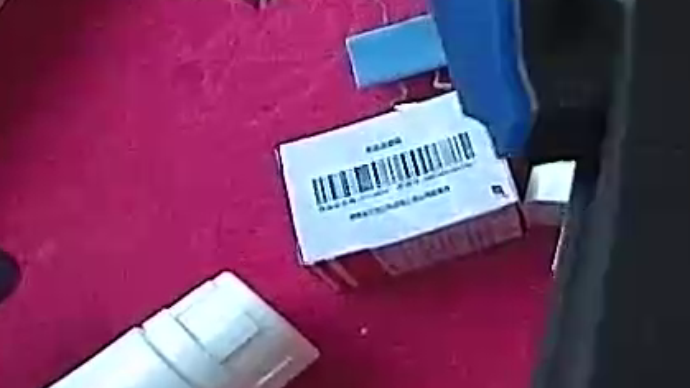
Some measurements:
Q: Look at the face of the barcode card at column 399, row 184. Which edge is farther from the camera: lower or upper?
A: the upper edge
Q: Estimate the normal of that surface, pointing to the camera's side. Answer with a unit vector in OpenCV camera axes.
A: x=-0.19, y=-0.29, z=-0.94
